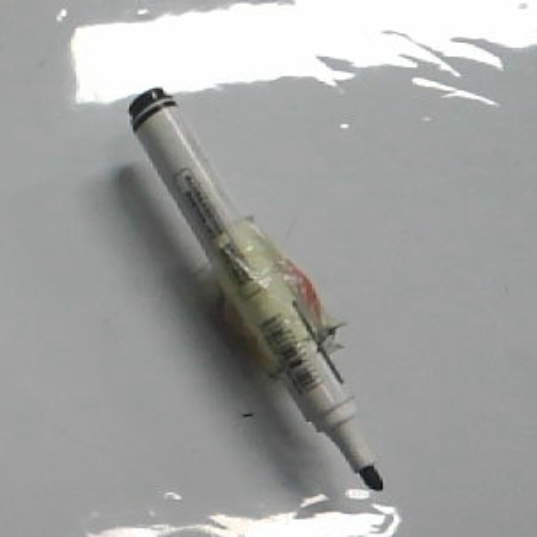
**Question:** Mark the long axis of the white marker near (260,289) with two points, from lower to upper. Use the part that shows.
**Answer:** (383,487) and (141,95)

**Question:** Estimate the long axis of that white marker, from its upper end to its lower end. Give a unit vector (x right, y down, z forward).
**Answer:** x=0.52, y=0.84, z=-0.15

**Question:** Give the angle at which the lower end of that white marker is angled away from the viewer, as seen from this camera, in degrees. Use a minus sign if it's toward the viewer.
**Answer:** -8

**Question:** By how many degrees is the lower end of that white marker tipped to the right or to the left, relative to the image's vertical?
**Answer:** right by 32°

